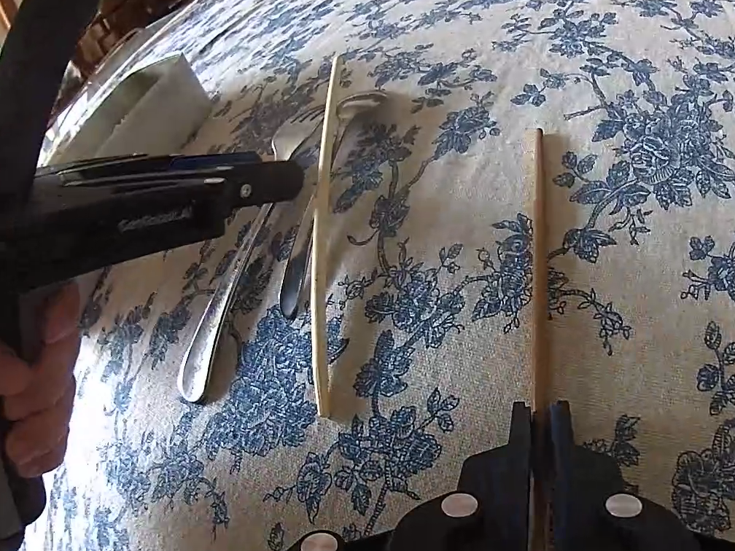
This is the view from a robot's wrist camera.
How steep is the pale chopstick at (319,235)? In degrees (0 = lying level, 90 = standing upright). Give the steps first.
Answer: Ends: upper (340,54); lower (324,417)
Axis, lower to upper (right, down, forward): x=-0.05, y=-0.81, z=0.58
Up: x=-0.38, y=-0.53, z=-0.76
Result: 1 degree
